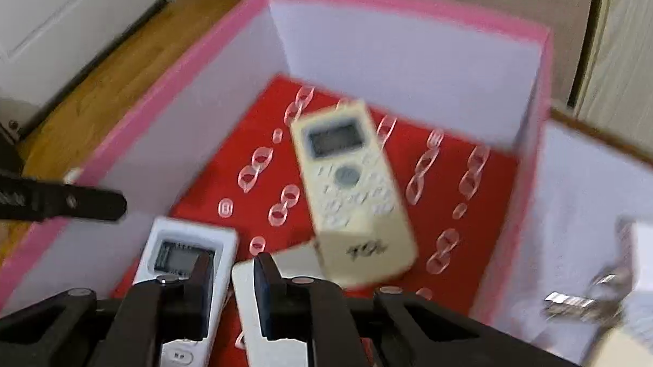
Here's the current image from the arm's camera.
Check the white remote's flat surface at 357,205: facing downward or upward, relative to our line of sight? up
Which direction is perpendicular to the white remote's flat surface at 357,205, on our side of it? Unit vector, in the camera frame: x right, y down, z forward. (-0.12, -0.44, -0.89)
